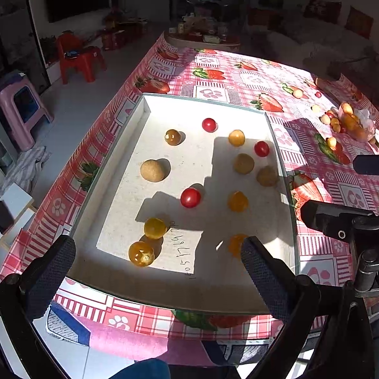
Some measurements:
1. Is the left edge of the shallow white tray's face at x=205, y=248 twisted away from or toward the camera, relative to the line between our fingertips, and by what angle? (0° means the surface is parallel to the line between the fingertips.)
Away by 2 deg
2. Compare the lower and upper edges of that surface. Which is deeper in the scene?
Upper
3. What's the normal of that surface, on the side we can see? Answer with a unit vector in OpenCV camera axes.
(0.11, -0.59, -0.80)
